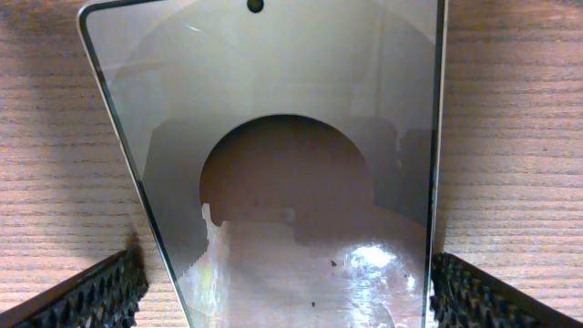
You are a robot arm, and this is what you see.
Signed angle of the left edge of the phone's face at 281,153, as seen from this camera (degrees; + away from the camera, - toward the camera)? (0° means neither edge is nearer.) 3
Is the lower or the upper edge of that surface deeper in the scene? The lower edge.
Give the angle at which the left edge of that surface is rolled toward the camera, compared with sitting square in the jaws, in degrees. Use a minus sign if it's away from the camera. 0
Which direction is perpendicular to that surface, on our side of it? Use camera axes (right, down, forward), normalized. [-0.02, 0.41, -0.91]
